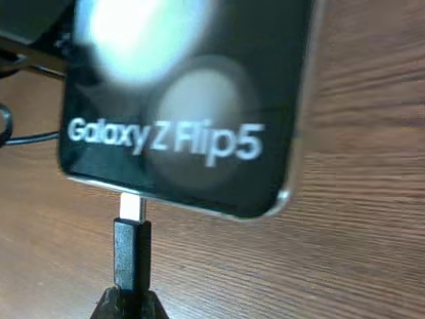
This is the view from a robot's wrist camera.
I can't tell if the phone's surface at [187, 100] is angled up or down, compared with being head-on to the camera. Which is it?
up

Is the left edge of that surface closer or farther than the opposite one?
farther

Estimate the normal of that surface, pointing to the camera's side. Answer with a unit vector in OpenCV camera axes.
x=-0.40, y=-0.08, z=-0.91

